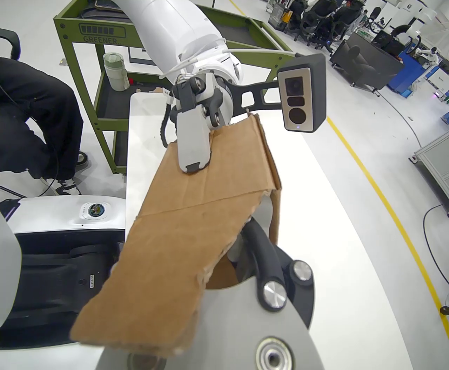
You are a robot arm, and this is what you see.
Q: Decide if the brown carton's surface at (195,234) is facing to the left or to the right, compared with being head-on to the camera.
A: to the left
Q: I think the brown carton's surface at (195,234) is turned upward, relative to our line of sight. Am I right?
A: yes
